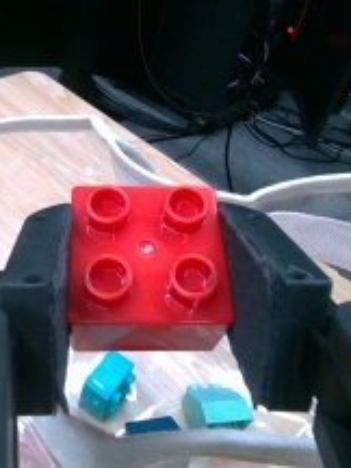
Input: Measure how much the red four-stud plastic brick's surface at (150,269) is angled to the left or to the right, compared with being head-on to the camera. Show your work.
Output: Normal (right, down, forward): x=0.13, y=-0.50, z=-0.85
Result: to the right by 5°
